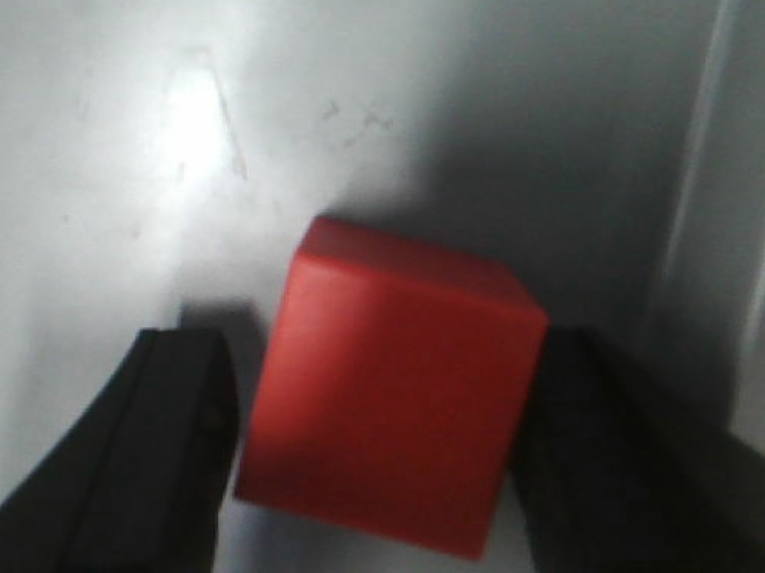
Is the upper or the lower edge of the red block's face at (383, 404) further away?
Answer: The lower edge
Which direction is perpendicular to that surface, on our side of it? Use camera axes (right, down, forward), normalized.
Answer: [0.01, 0.16, -0.99]
